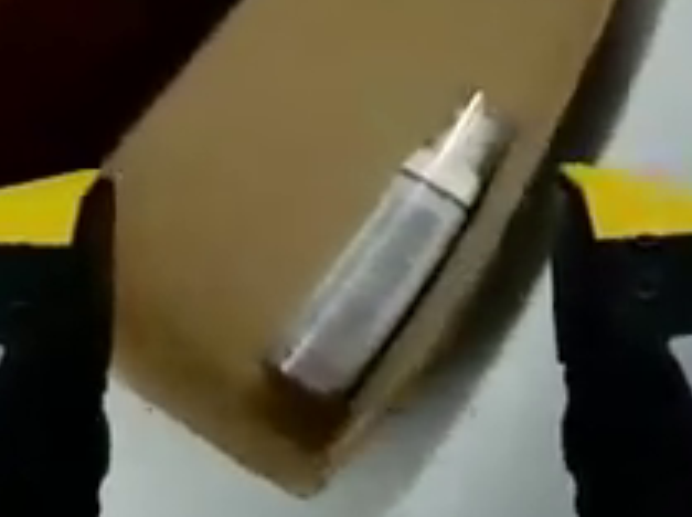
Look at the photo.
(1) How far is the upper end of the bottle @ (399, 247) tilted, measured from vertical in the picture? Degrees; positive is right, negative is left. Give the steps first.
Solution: Ends: upper (494, 101); lower (295, 385)
Result: 35
